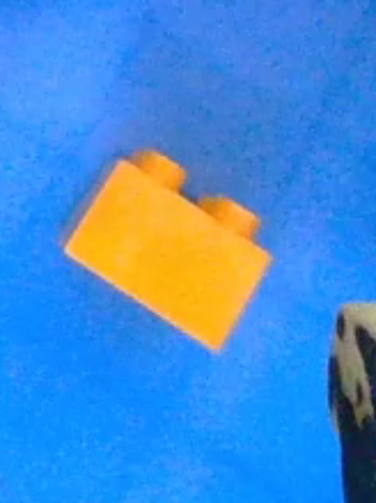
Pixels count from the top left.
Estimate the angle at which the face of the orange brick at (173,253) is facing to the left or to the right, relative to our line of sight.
right by 6 degrees
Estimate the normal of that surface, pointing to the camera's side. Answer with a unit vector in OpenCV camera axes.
[0.12, 0.06, -0.99]
